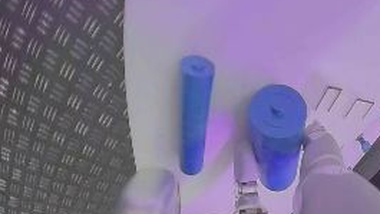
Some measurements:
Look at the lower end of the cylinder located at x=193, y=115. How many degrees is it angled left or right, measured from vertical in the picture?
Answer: 5° left
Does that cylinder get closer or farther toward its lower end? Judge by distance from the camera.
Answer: farther
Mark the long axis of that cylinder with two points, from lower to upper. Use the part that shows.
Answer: x=190, y=174 and x=200, y=56
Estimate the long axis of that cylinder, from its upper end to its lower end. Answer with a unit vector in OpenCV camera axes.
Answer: (-0.07, 0.80, 0.60)
